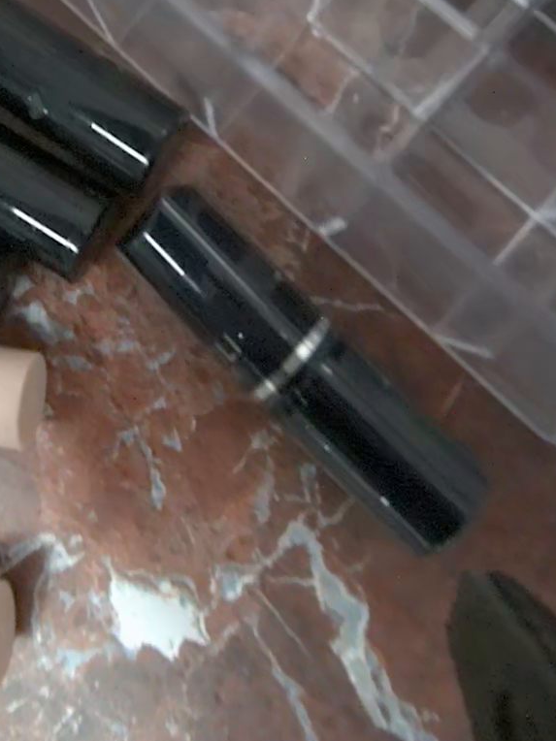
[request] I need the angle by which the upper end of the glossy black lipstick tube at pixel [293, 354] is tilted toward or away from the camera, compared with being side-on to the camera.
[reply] toward the camera by 8 deg
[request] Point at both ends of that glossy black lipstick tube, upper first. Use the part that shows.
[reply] [152, 207] and [460, 531]
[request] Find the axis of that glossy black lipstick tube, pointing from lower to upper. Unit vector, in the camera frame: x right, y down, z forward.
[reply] x=-0.70, y=-0.70, z=-0.13
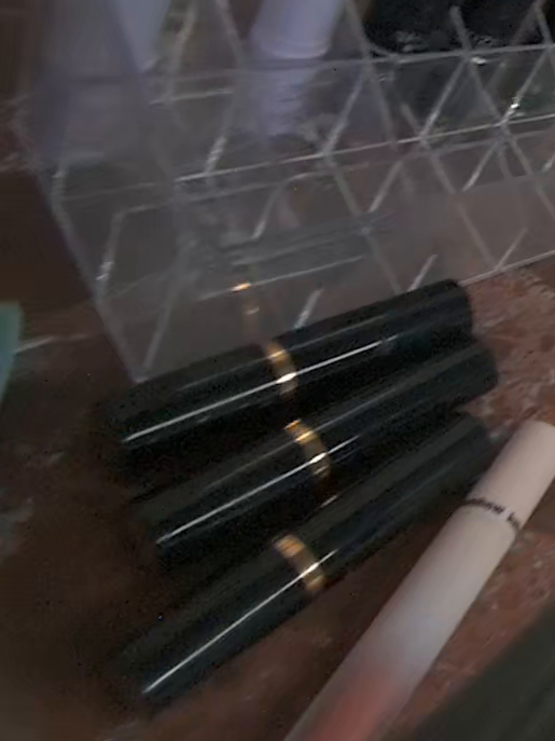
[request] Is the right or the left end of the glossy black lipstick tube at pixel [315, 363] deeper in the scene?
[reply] the right end
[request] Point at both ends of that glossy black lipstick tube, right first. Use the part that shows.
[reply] [471, 307] and [113, 436]
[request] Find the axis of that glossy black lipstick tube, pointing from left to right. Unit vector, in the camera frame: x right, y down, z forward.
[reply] x=0.91, y=-0.31, z=0.29
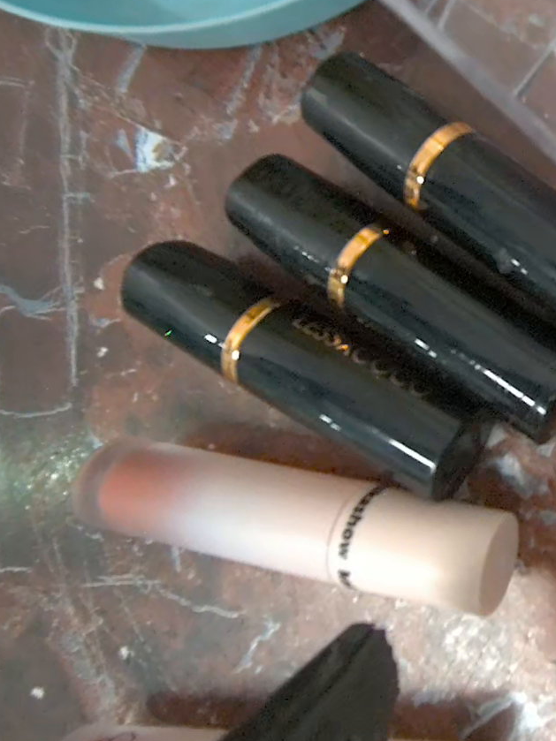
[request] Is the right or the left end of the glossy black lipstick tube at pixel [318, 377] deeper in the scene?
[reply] the left end
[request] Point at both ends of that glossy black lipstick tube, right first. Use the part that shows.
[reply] [470, 470] and [131, 261]
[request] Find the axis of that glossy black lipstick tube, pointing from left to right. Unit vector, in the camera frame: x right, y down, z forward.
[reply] x=0.68, y=0.48, z=-0.56
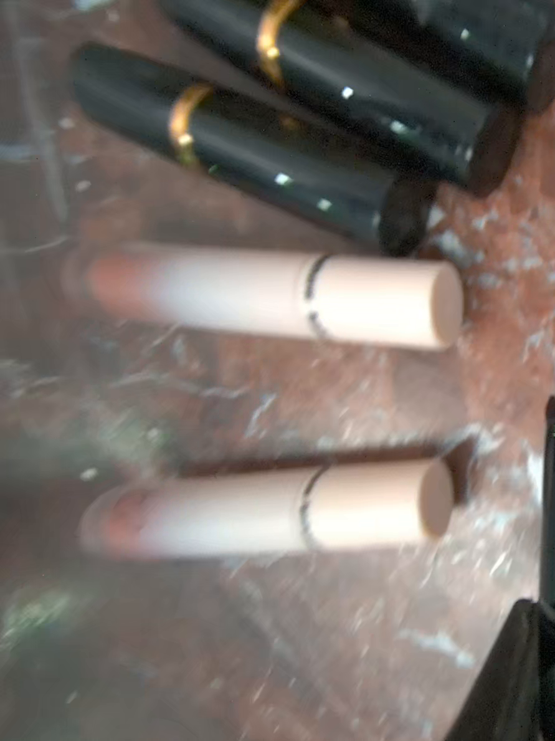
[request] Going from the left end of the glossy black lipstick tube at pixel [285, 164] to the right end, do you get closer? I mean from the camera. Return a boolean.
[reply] true
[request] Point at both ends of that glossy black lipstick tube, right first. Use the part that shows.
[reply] [425, 227] and [70, 67]
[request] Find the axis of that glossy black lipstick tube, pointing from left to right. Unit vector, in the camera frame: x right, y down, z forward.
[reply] x=0.72, y=0.39, z=-0.57
